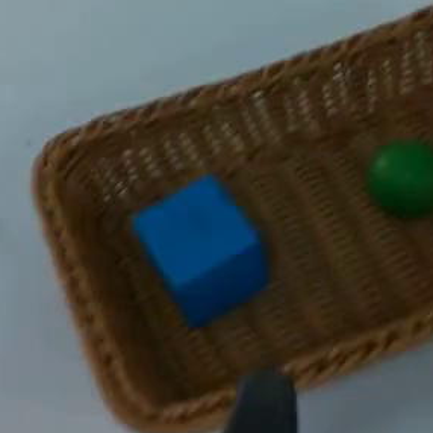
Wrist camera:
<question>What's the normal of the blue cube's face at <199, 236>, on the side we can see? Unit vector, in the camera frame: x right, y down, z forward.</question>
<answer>x=-0.11, y=-0.52, z=-0.85</answer>
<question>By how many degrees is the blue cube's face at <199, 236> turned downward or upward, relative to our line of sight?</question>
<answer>30 degrees up</answer>
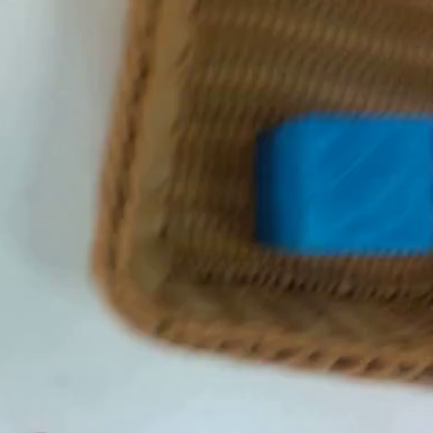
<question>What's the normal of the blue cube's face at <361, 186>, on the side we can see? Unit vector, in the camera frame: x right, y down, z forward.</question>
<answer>x=0.29, y=-0.04, z=-0.96</answer>
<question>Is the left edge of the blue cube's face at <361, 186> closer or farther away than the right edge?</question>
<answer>Closer</answer>
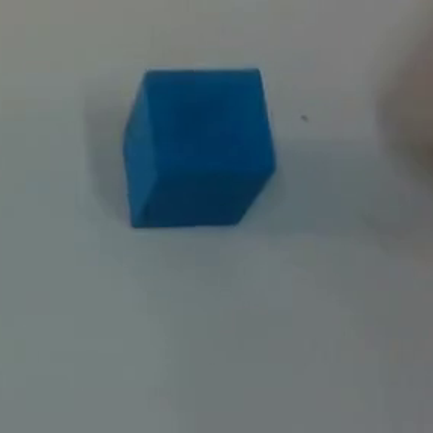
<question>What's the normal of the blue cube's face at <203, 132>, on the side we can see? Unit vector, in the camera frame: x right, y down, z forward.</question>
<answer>x=0.26, y=-0.50, z=-0.83</answer>
